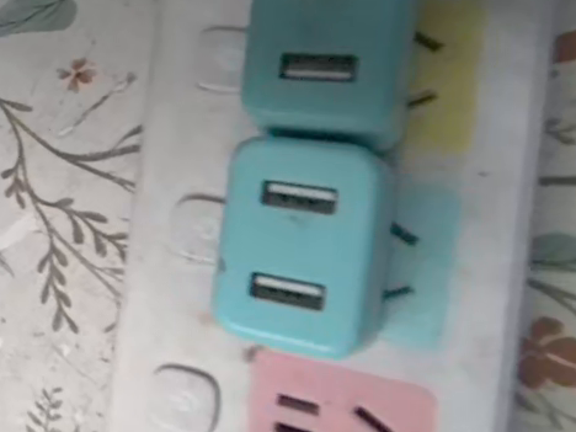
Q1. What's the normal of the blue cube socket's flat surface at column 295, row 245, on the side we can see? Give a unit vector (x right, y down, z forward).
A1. x=-0.13, y=-0.02, z=-0.99

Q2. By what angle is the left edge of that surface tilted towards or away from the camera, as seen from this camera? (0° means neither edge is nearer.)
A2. Away by 7 degrees.

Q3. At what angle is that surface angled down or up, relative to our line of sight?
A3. 0 degrees.

